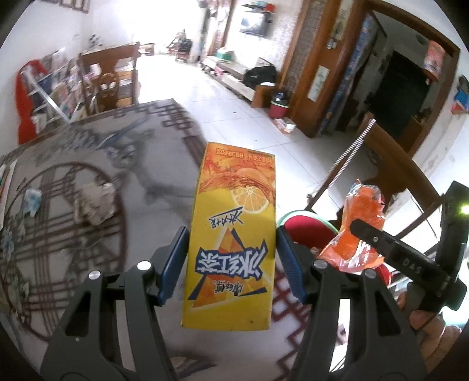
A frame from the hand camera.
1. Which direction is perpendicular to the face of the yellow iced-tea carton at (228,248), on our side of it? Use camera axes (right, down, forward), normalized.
[0.19, -0.40, -0.90]
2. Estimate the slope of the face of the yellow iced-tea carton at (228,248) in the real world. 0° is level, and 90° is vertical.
14 degrees
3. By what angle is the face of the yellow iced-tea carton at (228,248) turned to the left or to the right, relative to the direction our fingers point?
13 degrees right
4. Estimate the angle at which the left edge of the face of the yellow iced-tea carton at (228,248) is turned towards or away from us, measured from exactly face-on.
9 degrees towards
